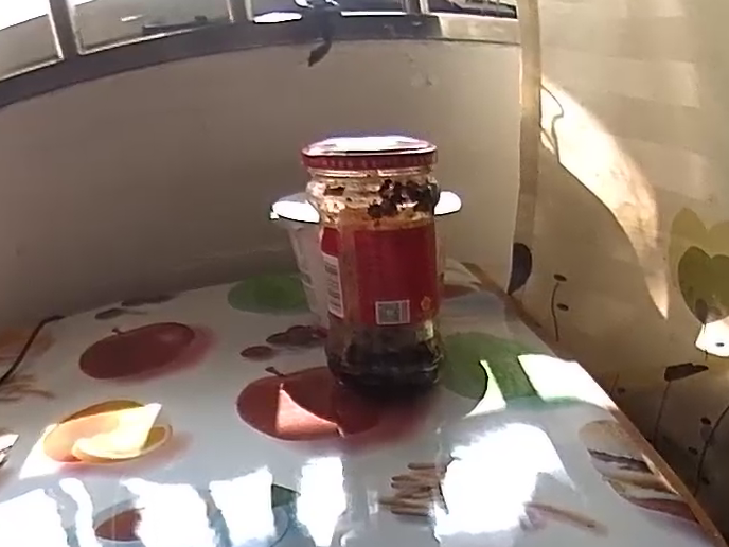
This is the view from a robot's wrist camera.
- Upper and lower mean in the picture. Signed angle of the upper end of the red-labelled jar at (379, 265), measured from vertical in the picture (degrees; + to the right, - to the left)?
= -6
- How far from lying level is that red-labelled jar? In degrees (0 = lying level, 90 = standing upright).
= 88°
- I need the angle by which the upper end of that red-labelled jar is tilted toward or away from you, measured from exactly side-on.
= Toward by 18°
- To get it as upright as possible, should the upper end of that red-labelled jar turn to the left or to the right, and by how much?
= Turn it right by 2°
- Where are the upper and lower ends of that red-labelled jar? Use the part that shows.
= (363, 135) and (390, 396)
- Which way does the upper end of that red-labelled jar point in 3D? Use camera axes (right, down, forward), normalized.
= [-0.08, -0.95, -0.31]
